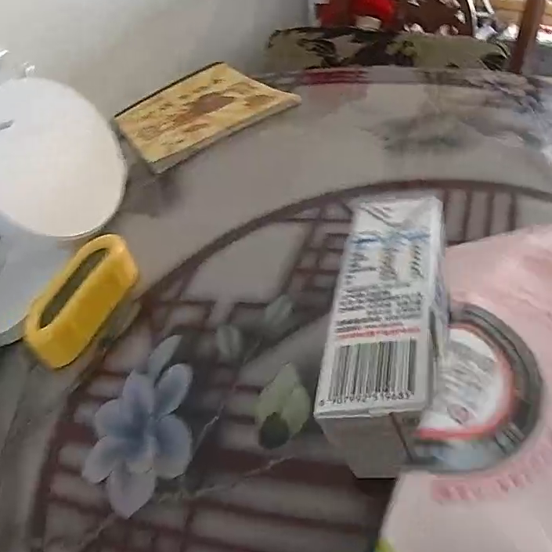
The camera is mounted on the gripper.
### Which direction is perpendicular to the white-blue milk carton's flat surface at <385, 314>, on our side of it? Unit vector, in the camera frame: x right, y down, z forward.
(-0.35, -0.68, -0.64)

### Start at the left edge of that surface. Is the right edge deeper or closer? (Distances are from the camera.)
Closer

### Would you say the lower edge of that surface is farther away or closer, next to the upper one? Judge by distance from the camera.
Closer

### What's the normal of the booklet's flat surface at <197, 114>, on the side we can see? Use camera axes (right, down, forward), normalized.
(-0.23, -0.72, -0.66)

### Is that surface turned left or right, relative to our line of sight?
Left

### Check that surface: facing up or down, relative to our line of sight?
Up

